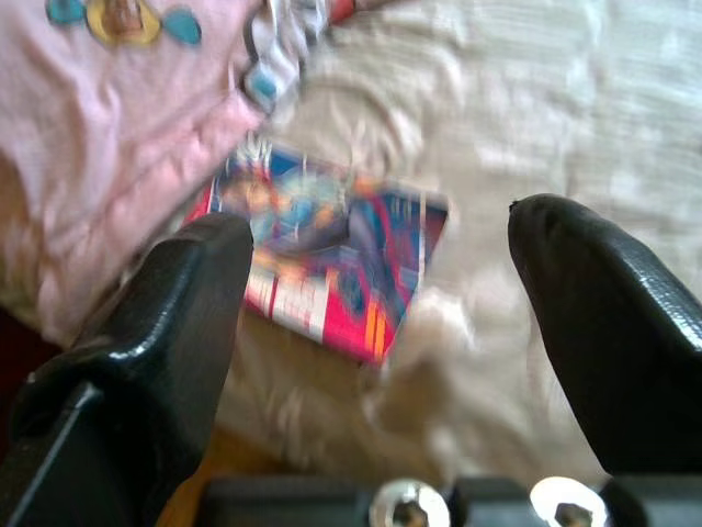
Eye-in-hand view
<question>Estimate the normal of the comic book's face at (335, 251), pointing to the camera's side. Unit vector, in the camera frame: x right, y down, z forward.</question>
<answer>[-0.07, -0.46, -0.89]</answer>
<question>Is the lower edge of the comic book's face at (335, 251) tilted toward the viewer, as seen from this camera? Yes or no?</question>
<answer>yes</answer>
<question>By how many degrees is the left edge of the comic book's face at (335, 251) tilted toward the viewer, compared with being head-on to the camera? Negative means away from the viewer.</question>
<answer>-6</answer>
